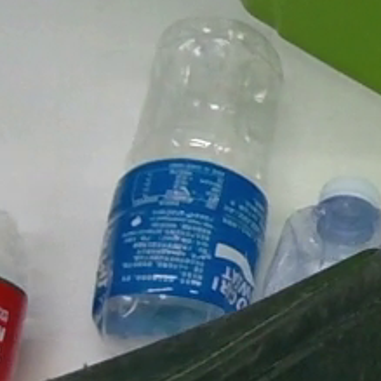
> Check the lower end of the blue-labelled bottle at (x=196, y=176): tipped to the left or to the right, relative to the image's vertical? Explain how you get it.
Ends: lower (x=166, y=340); upper (x=226, y=18)
Result: Left.
